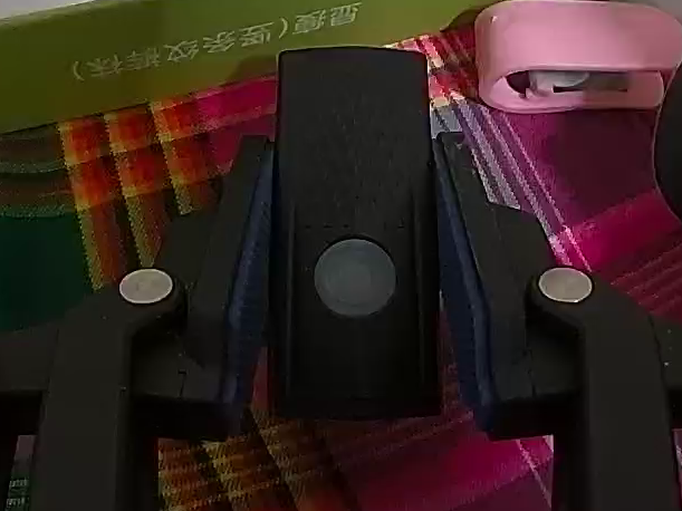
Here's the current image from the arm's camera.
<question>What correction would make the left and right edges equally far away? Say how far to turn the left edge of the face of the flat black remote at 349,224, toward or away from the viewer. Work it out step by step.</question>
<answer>Normal (right, down, forward): x=0.02, y=-0.13, z=-0.99
Result: Turn it 2 deg away from the viewer</answer>
